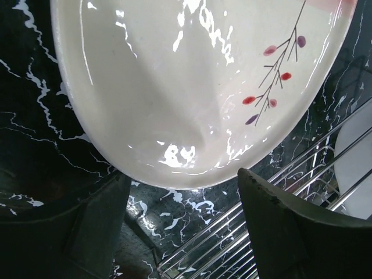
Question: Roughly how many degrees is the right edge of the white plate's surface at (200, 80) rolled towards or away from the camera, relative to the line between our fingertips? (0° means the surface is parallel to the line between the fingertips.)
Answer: Away from the camera by 33 deg

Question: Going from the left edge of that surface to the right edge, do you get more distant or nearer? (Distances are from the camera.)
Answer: More distant

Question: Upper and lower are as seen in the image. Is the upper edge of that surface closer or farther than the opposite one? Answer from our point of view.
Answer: Closer

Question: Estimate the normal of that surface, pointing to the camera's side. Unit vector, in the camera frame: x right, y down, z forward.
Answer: [0.53, 0.49, -0.69]

